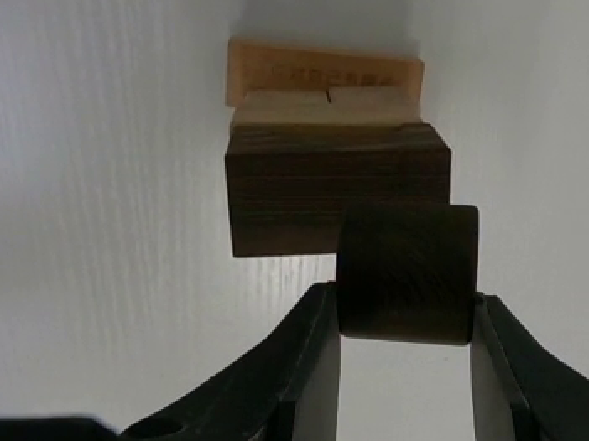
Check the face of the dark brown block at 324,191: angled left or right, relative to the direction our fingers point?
right
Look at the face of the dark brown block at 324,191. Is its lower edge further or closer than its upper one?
further
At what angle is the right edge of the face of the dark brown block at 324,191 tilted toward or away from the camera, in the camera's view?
away by 3°
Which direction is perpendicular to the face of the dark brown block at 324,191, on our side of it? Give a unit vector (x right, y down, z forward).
[0.01, 0.33, -0.94]
